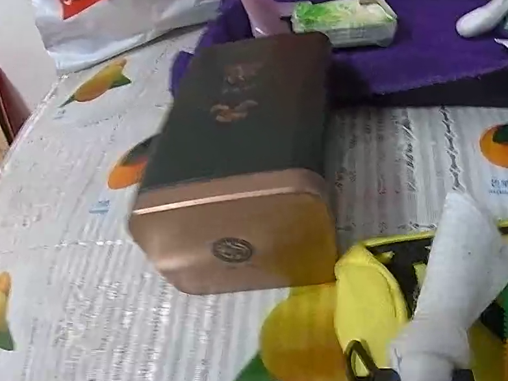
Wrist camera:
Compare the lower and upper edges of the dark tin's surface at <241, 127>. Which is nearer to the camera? lower
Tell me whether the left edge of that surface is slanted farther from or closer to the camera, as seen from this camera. farther
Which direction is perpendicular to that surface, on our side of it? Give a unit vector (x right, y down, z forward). x=-0.25, y=-0.65, z=-0.71
